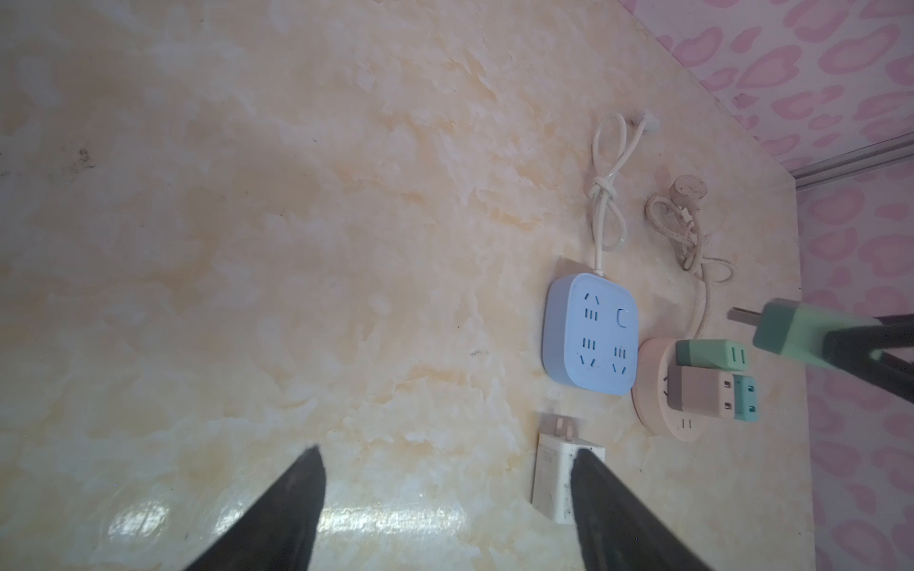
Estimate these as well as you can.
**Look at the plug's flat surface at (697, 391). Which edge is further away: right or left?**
The left edge

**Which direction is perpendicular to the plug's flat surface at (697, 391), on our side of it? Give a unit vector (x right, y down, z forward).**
x=-0.85, y=-0.23, z=-0.48

